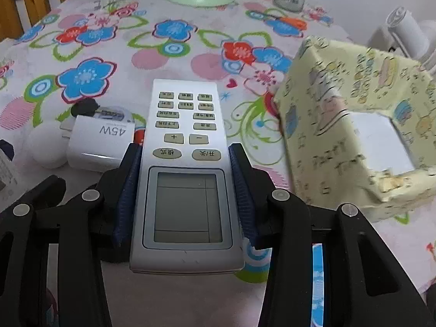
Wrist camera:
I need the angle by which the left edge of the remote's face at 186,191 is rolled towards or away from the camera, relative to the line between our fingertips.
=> Towards the camera by 2 degrees
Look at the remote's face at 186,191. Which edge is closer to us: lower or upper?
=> The lower edge
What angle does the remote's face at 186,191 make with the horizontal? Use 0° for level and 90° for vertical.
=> 3 degrees
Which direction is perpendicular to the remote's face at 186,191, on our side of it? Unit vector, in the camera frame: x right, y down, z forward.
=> x=0.14, y=-0.55, z=-0.82
